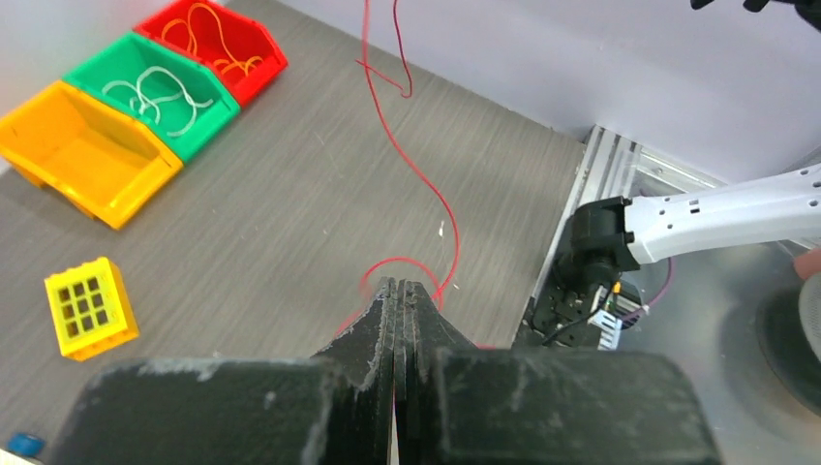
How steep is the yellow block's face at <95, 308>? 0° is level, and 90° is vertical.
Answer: 1°
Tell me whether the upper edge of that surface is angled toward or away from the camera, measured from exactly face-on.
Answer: away
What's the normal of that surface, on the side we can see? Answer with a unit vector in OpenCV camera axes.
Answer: (0.14, -0.47, -0.87)
